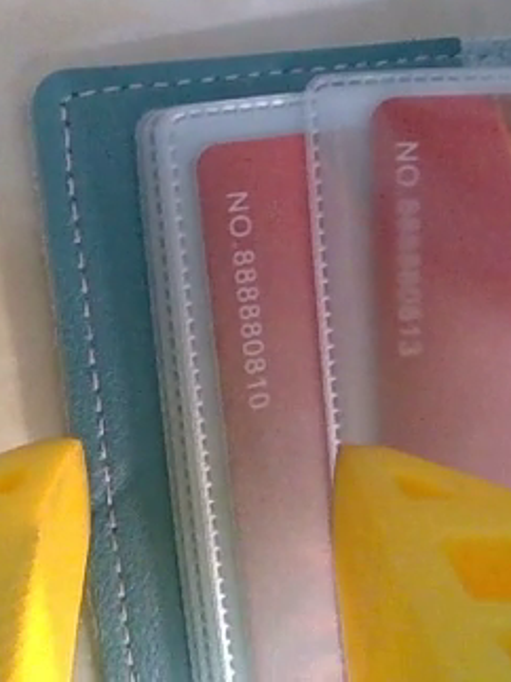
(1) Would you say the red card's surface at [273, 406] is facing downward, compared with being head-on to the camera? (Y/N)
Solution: Y
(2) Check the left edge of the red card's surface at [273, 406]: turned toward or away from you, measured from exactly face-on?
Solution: toward
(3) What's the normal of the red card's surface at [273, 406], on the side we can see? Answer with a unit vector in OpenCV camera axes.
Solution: x=0.44, y=0.18, z=-0.88
